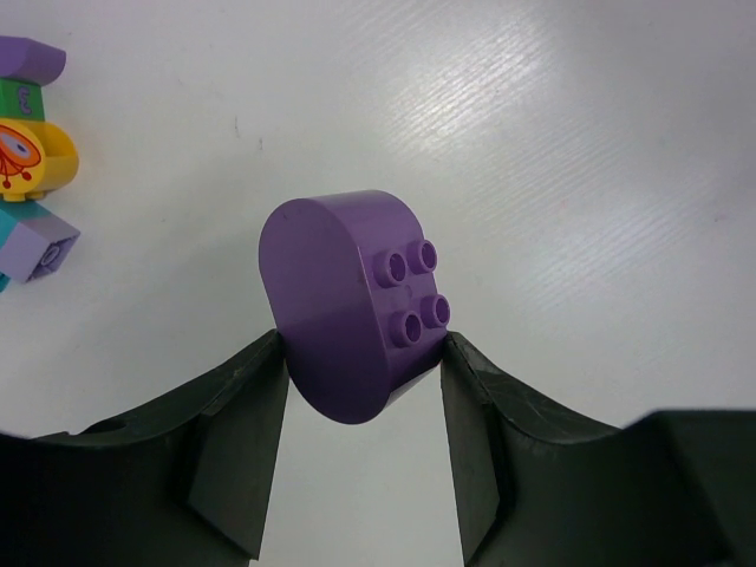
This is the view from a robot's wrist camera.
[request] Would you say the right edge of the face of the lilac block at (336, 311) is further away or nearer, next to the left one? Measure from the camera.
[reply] nearer
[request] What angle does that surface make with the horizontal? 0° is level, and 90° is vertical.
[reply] 38°
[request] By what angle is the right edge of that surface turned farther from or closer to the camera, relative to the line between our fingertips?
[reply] 34° closer to the camera
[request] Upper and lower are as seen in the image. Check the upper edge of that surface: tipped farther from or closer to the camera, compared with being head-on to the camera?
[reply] closer to the camera
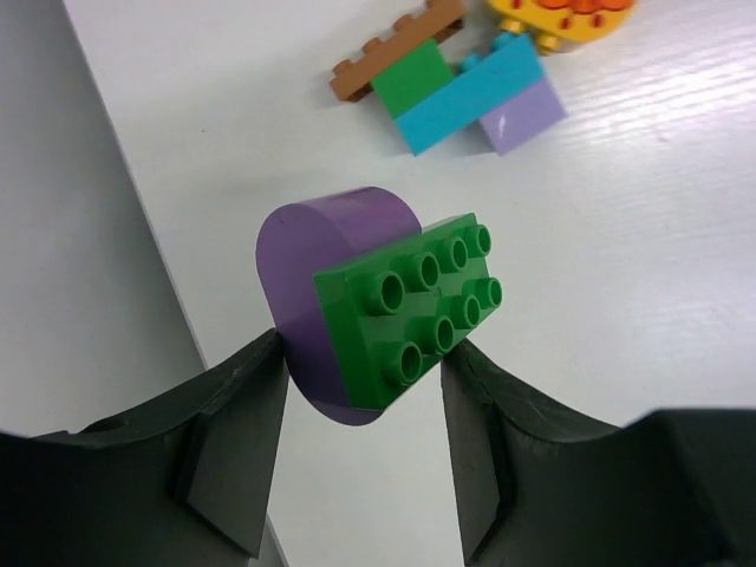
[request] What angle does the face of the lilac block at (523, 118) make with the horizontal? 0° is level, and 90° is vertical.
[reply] 5°
